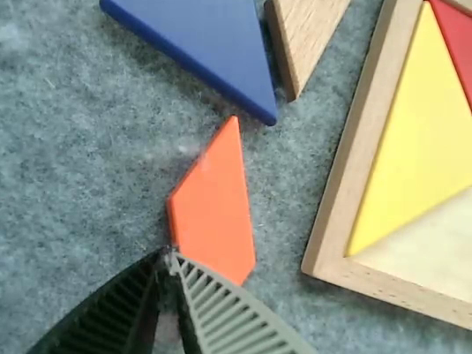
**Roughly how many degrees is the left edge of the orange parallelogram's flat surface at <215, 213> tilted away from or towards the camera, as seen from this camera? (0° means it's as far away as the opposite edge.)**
Towards the camera by 19 deg

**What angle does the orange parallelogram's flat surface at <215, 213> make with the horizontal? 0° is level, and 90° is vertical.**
1 deg

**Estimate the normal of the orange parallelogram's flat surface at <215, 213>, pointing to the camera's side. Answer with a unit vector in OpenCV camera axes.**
[0.37, -0.03, -0.93]

